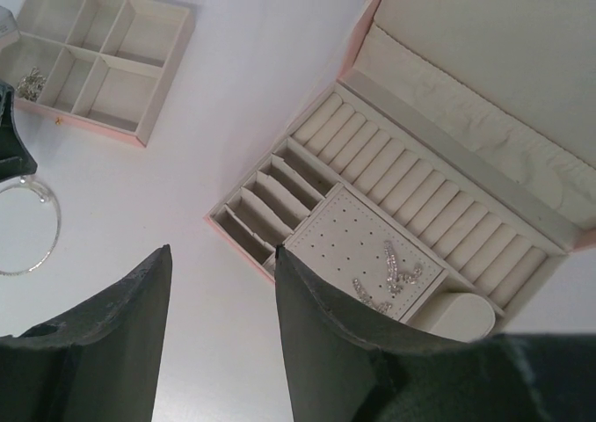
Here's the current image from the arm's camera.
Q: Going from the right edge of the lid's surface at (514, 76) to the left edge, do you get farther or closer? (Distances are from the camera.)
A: farther
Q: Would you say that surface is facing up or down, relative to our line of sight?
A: down
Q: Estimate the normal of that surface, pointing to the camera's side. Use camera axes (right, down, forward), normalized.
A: (-0.65, 0.67, -0.37)
